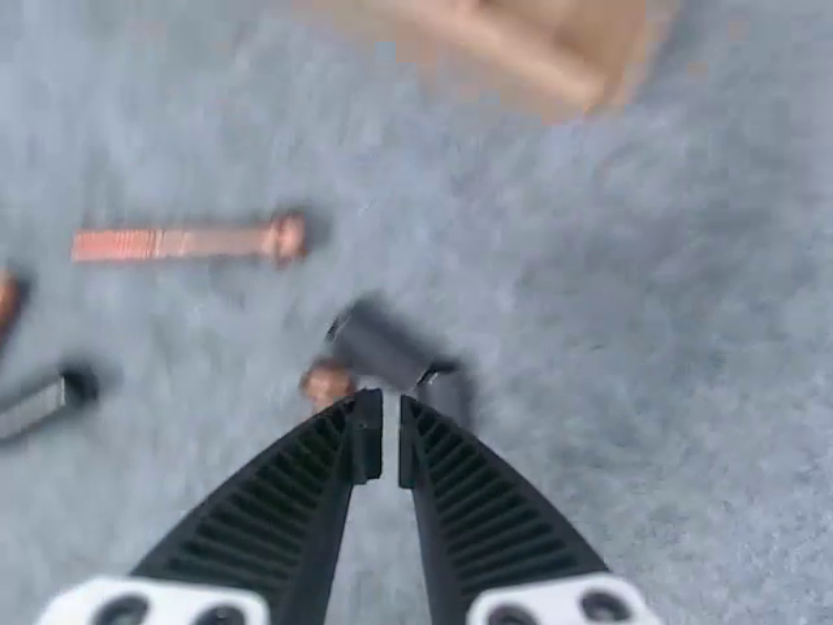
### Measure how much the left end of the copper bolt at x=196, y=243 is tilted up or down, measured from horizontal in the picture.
Down by 2°

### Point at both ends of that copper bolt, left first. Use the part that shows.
x=71, y=248 and x=306, y=239

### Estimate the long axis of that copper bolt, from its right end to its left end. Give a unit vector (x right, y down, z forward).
x=-1.00, y=0.05, z=-0.08

